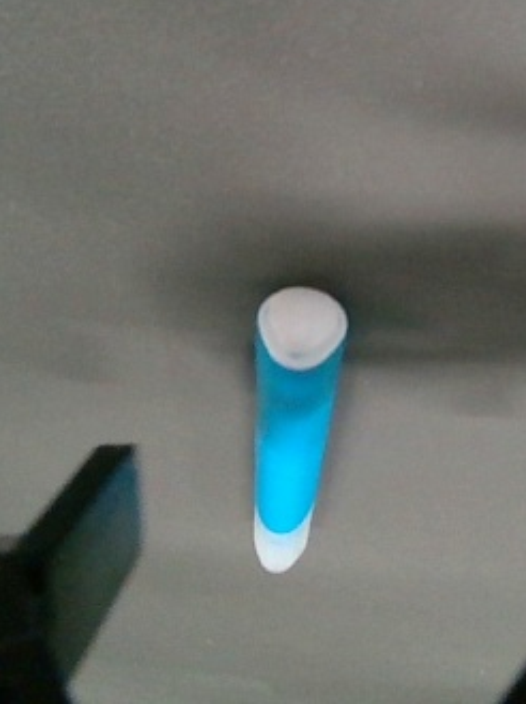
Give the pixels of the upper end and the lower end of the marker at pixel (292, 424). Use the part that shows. (304, 287) and (279, 573)
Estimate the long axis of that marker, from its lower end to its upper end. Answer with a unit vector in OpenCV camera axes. (0.01, -0.50, -0.87)
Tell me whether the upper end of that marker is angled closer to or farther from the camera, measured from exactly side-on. Closer.
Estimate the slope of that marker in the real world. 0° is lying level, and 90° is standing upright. 2 deg.
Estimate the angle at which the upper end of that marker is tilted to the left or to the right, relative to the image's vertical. Right by 5 deg.
